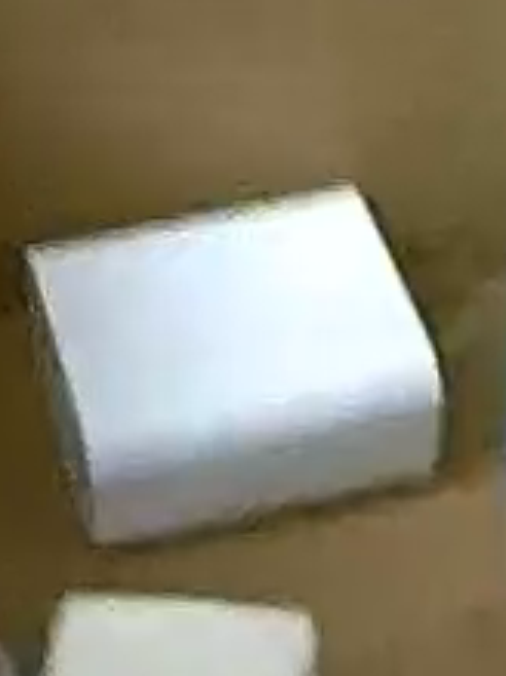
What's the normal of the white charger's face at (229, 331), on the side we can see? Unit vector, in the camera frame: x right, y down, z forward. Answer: (0.02, -0.63, -0.78)
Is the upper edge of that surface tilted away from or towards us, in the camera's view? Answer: away
